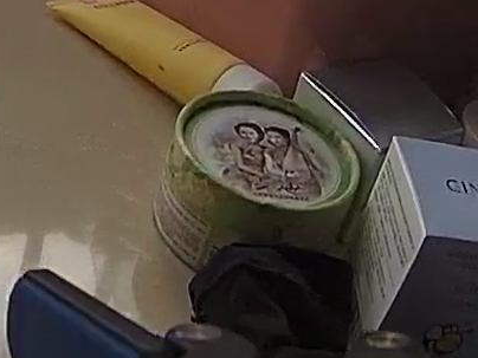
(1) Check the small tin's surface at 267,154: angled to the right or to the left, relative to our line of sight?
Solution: To the right.
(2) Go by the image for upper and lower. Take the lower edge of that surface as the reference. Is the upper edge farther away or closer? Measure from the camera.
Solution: Farther away.
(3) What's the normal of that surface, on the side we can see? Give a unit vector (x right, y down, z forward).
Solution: x=0.26, y=-0.79, z=-0.55
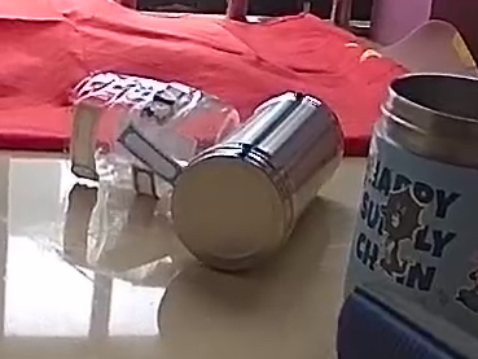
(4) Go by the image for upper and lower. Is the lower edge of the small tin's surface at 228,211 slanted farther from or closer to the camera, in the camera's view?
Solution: Farther from the camera.
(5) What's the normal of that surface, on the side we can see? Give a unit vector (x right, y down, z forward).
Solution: x=-0.27, y=0.26, z=-0.93
